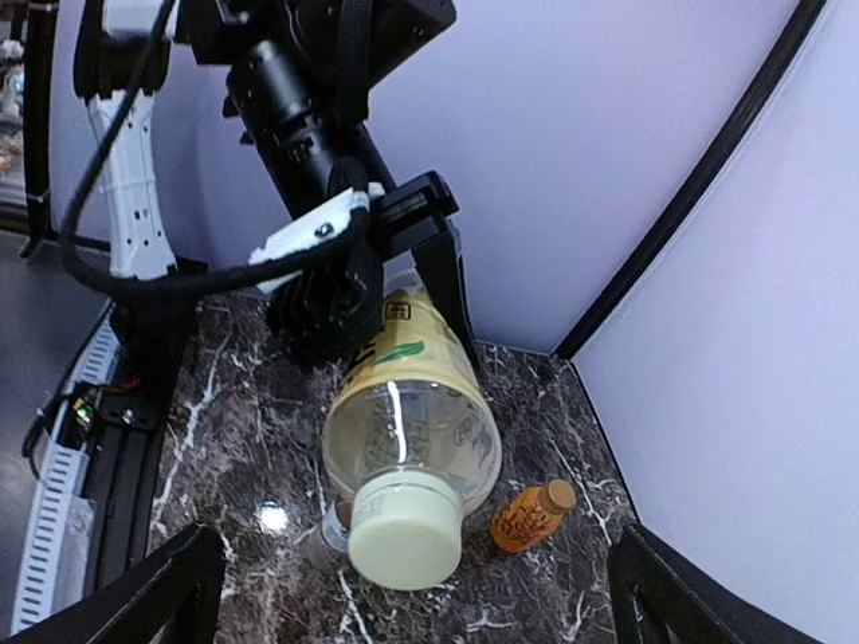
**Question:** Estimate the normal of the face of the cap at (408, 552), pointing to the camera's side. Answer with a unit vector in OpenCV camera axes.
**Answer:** x=0.05, y=0.23, z=-0.97

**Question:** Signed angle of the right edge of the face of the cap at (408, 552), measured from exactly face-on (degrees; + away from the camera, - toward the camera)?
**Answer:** 0

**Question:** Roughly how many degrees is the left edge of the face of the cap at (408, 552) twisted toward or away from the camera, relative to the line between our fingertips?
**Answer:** toward the camera by 1°

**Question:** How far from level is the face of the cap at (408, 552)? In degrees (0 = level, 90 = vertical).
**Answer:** 64°

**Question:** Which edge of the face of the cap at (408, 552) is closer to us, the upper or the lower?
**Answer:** the upper edge

